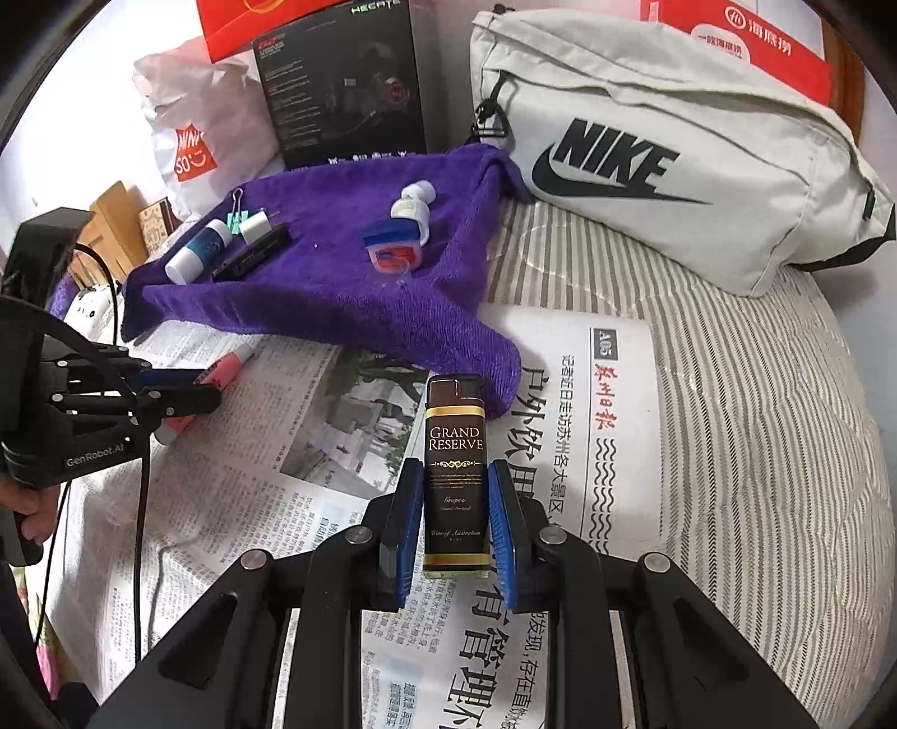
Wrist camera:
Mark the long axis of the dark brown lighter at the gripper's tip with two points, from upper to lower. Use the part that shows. (454, 374) and (456, 578)
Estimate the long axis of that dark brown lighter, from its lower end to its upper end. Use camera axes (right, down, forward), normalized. [0.00, -0.83, 0.55]
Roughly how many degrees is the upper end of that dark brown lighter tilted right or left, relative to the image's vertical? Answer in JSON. {"direction": "left", "degrees": 1}
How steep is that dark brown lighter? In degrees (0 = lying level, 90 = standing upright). 5 degrees
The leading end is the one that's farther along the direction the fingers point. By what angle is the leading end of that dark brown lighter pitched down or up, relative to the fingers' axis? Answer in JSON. {"direction": "up", "degrees": 45}
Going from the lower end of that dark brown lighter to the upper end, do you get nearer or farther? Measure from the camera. farther
